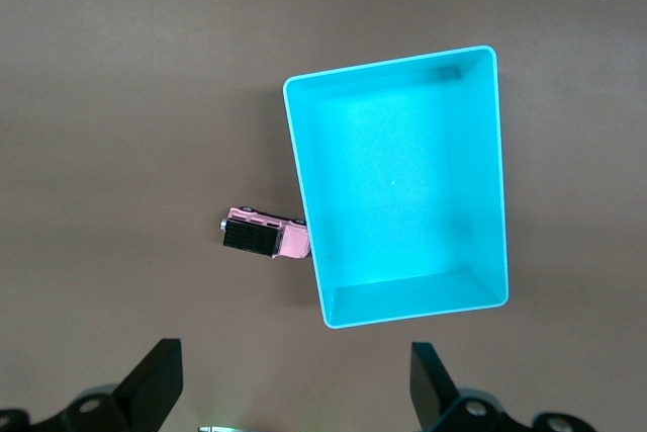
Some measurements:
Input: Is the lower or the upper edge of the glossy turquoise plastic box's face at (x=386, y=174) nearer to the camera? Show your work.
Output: Normal (right, down, forward): (-0.03, 0.26, -0.97)
Result: upper
